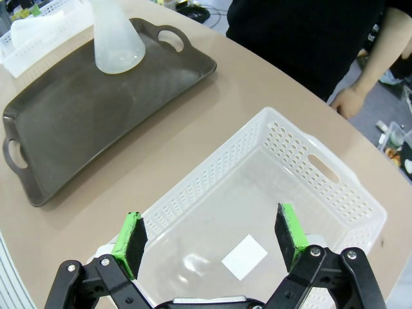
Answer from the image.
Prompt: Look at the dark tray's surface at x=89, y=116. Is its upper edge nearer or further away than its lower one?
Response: Further away

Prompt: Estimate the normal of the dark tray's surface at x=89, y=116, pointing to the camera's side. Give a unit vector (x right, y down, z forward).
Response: x=0.00, y=-0.44, z=-0.90

